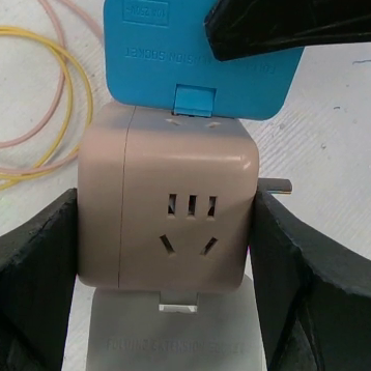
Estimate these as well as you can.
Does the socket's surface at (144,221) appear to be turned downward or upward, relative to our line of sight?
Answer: Downward.
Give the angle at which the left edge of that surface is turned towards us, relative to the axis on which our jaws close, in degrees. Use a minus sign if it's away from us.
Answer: 3
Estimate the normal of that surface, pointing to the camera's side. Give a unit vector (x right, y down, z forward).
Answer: [0.06, 0.39, -0.92]
